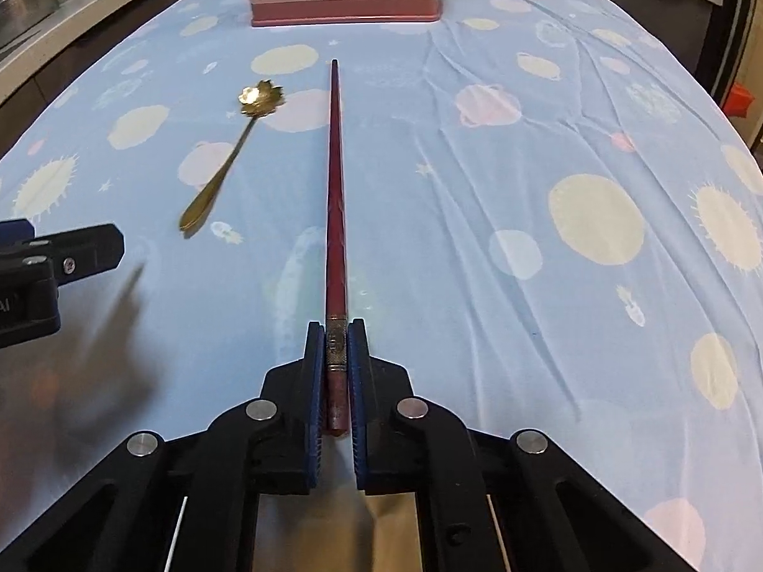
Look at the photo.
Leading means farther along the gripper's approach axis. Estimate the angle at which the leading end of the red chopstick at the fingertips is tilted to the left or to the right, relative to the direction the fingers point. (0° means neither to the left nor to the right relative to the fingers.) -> to the left by 1°
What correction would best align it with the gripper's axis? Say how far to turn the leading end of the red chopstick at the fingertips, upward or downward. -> turn it downward by 36°
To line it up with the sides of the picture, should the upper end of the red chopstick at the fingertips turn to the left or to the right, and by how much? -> turn it to the right by 1°
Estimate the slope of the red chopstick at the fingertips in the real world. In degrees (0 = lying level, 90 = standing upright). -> 2°
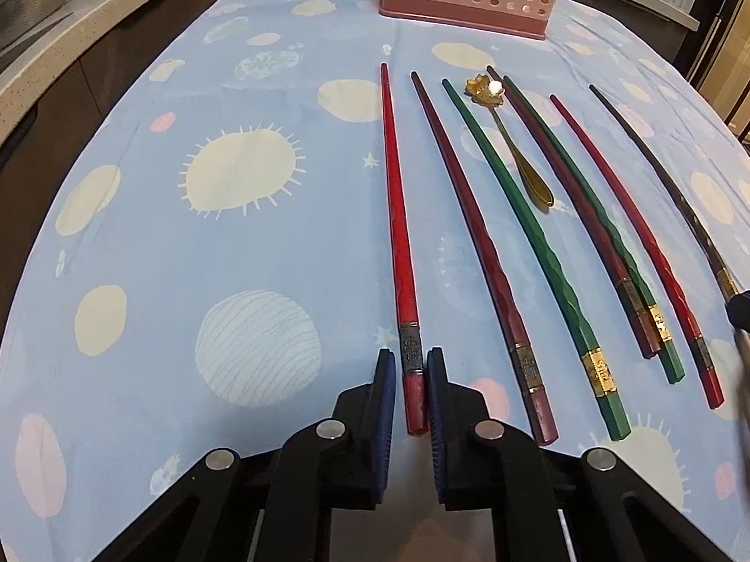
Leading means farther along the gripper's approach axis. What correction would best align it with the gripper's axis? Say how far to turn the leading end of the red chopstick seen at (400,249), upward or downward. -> turn it downward by 43°
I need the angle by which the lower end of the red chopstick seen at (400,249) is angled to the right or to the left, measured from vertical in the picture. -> to the right by 6°
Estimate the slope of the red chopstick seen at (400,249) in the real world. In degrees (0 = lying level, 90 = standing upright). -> 0°
